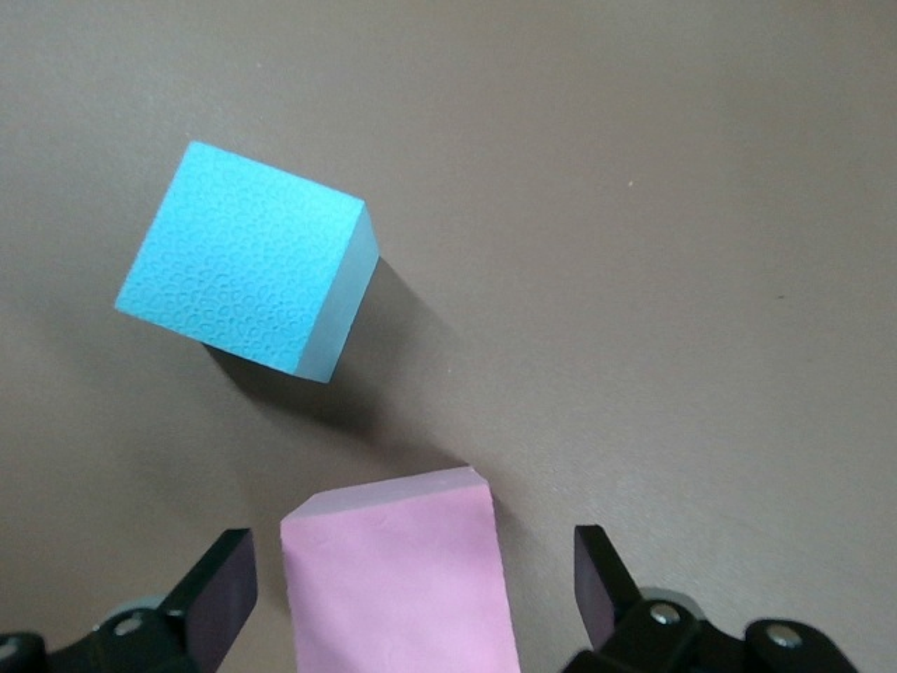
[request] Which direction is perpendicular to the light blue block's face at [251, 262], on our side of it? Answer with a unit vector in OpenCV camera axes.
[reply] x=0.04, y=-0.13, z=-0.99
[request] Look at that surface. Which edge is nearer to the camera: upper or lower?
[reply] The lower edge.
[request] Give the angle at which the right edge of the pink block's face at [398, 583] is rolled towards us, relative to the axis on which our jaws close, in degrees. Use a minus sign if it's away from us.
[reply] -2
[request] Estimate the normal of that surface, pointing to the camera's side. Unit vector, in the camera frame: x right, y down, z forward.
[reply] x=0.04, y=-0.16, z=-0.99
